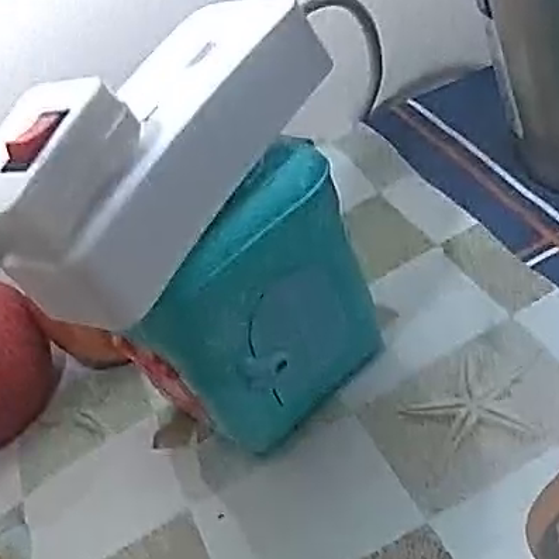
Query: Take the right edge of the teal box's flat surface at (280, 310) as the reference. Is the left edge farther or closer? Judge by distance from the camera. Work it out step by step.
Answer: Normal (right, down, forward): [0.62, 0.31, -0.73]
Result: Closer
